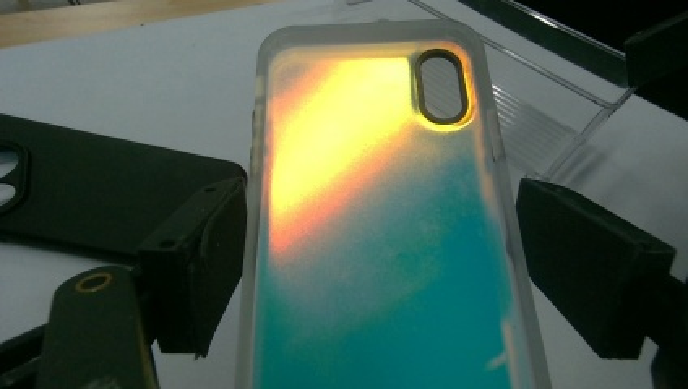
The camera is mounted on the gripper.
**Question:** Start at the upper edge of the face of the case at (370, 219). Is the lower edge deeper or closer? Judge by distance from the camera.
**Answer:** Closer

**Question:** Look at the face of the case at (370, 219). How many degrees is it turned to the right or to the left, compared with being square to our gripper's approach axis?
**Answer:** To the left by 2°

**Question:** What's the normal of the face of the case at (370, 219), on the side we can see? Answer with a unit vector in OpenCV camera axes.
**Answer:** (-0.03, -0.34, -0.94)

